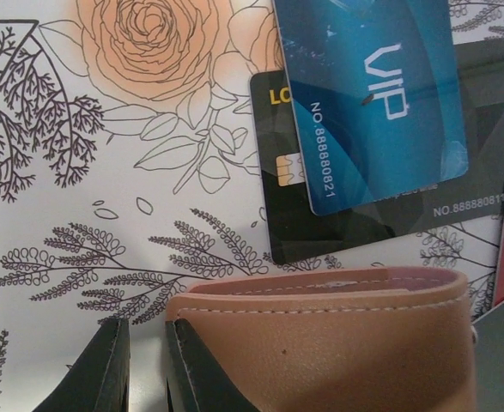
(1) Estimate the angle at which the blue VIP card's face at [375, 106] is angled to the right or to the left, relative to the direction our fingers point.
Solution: to the right by 12°
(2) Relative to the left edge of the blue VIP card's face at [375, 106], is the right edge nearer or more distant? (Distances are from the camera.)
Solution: more distant
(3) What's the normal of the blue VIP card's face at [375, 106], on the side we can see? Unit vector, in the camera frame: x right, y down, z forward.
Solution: (0.45, 0.09, -0.89)
